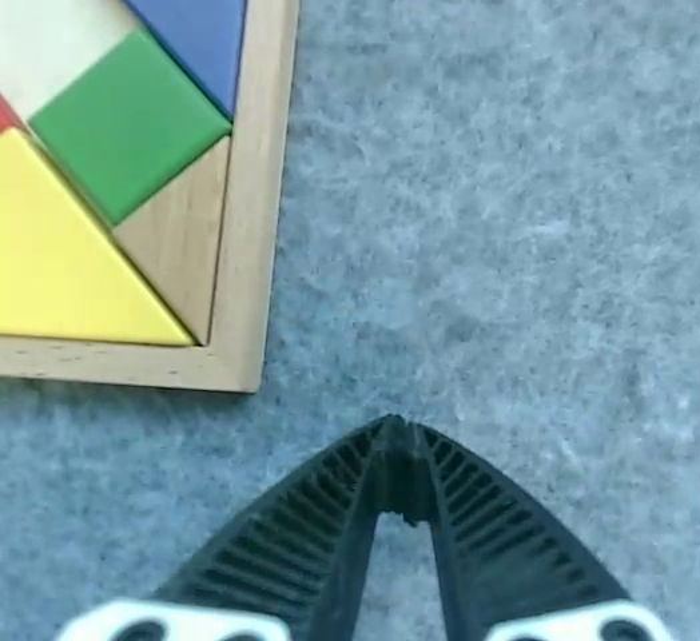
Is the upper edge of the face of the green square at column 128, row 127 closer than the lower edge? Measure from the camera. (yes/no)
No.
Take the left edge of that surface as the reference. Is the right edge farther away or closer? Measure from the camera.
Closer.
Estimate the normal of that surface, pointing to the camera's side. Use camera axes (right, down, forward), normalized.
x=-0.19, y=-0.13, z=-0.97
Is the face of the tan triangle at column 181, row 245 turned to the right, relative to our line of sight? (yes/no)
No.
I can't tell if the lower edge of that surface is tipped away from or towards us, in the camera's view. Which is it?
Towards us.
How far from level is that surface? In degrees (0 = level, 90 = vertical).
2°.
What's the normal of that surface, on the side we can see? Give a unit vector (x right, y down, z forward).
x=-0.17, y=-0.11, z=-0.98
